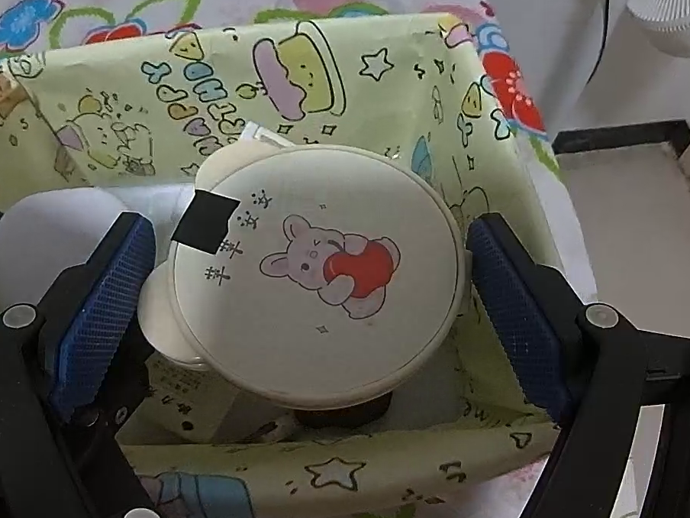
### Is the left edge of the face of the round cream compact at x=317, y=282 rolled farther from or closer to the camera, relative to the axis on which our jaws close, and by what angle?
3° farther

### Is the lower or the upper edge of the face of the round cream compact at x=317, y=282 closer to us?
lower

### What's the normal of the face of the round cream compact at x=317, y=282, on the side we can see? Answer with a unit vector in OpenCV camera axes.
x=0.02, y=-0.33, z=-0.94

